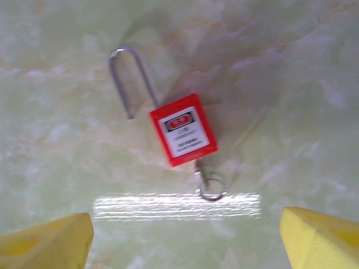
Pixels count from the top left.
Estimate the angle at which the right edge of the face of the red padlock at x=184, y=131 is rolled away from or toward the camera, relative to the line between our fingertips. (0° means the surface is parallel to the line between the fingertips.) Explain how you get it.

Normal (right, down, forward): x=-0.15, y=0.08, z=-0.99
Line between the fingertips: x=1.00, y=-0.03, z=-0.02
Result: 7° toward.

